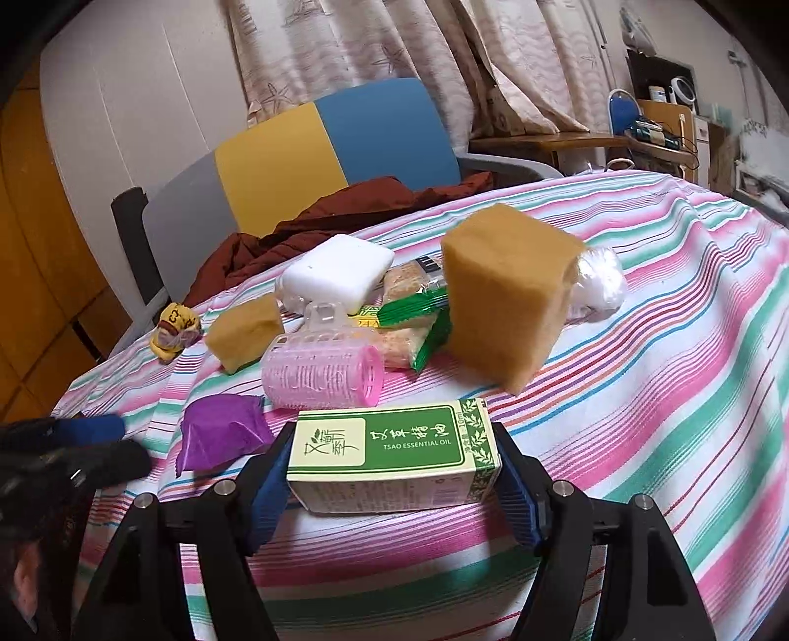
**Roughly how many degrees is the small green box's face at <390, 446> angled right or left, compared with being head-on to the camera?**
Left by 5 deg.

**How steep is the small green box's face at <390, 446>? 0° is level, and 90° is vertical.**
12 deg.

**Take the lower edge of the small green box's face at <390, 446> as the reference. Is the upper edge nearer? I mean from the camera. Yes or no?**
No.

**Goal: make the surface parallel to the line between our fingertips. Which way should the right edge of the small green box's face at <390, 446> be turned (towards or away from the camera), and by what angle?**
Turn it away from the camera by 4 deg.

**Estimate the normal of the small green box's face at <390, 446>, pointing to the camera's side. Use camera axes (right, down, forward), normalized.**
x=-0.07, y=-0.82, z=-0.57

